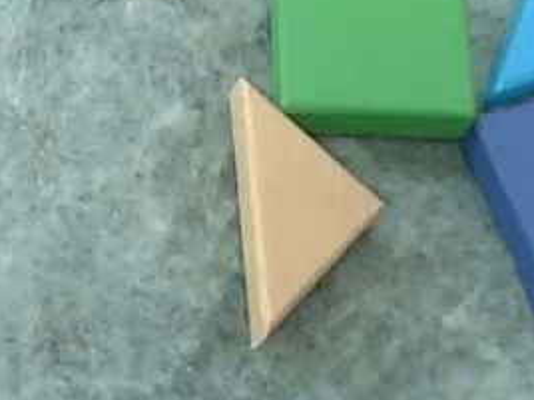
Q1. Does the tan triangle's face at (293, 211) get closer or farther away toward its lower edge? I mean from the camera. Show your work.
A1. Normal (right, down, forward): [0.23, -0.40, -0.89]
Result: Closer.

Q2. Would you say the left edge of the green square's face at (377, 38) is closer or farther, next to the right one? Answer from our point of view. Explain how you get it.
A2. Normal (right, down, forward): [0.16, -0.41, -0.90]
Result: Closer.

